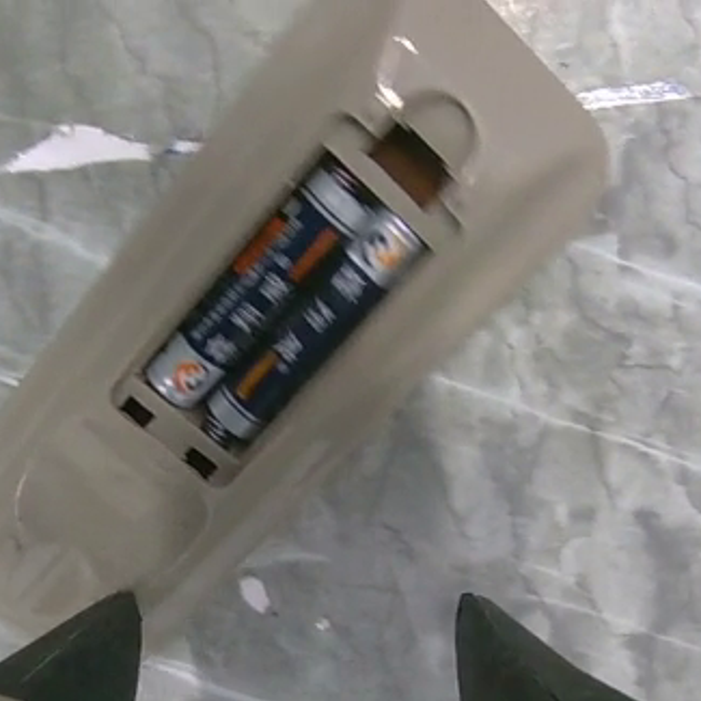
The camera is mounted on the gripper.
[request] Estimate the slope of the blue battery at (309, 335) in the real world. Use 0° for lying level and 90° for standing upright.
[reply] 2°
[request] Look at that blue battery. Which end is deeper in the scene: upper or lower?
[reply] lower
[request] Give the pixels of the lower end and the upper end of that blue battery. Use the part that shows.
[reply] (215, 441) and (408, 224)
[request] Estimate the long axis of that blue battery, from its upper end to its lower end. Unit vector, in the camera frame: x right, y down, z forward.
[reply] x=-0.66, y=0.71, z=0.23
